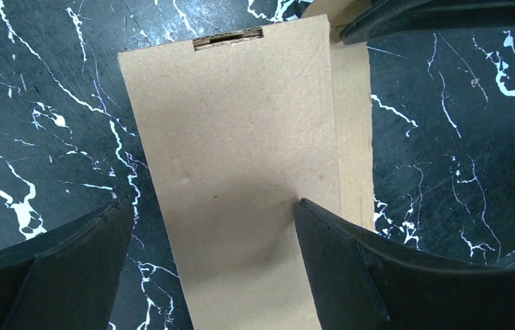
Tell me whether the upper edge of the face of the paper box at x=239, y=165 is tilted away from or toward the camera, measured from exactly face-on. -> Toward.
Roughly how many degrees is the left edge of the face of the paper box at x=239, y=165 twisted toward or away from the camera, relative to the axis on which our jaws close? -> Toward by 8°.
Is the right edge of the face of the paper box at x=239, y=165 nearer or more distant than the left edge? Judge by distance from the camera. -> More distant.
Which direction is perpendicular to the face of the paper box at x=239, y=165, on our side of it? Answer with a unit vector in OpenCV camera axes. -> (0.26, 0.29, -0.92)
